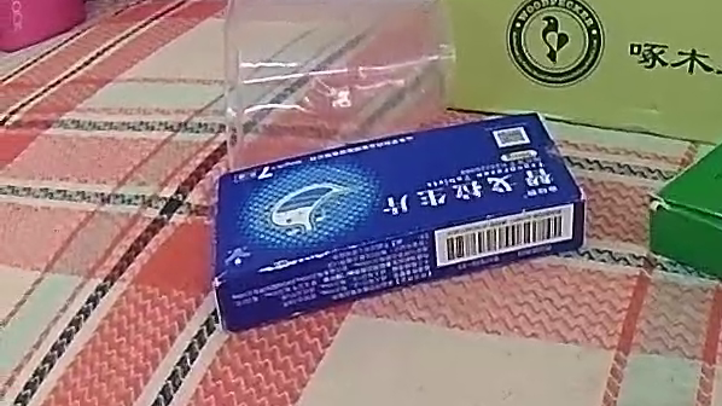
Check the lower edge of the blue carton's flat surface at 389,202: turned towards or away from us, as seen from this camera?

towards

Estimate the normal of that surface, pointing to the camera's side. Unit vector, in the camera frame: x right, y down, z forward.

x=-0.12, y=-0.83, z=-0.54

